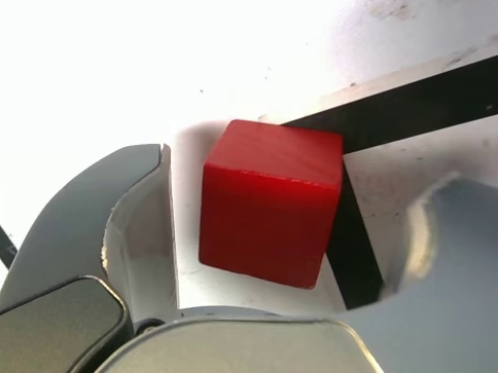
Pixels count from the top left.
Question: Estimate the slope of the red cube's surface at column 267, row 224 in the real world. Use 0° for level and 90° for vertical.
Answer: 6°.

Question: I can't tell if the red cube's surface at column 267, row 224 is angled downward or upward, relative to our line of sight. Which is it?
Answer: Down.

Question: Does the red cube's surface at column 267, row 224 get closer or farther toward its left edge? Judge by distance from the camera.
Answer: Farther.

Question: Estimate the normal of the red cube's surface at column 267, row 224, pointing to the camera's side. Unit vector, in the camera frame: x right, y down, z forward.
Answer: (-0.21, 0.39, -0.90)

